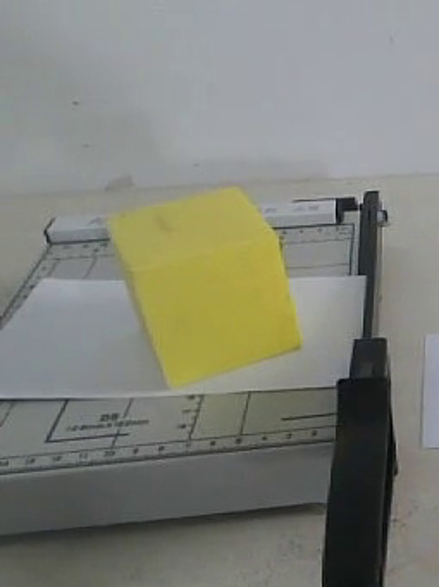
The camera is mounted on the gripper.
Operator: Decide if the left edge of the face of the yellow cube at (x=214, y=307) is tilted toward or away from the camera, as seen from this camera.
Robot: Toward the camera
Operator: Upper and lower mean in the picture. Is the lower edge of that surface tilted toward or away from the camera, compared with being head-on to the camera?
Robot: Away from the camera
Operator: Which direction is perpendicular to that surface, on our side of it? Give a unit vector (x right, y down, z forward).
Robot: [0.23, 0.38, -0.90]
